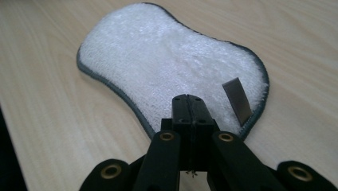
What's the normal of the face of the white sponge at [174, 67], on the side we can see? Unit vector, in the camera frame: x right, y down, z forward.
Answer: x=-0.15, y=-0.40, z=-0.90
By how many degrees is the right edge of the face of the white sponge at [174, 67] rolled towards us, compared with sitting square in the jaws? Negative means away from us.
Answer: 9
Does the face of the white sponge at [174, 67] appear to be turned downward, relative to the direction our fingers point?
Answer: no
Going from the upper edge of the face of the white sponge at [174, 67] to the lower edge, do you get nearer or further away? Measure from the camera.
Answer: nearer
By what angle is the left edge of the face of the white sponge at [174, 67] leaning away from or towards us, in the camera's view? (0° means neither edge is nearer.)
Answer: 8 degrees away
